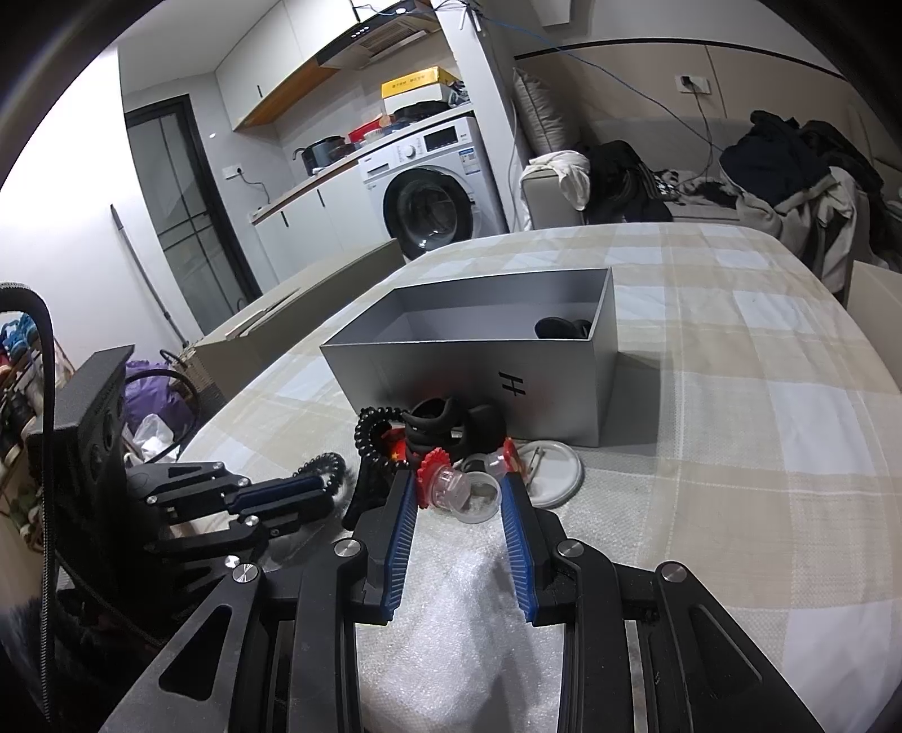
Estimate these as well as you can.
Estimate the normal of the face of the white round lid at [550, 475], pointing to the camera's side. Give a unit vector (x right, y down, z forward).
[-0.34, -0.81, -0.47]
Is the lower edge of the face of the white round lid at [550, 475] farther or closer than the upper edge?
Closer.
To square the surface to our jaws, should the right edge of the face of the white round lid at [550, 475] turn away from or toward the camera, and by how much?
Turn it away from the camera by 19 deg.
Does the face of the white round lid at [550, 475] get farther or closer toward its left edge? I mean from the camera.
Farther.
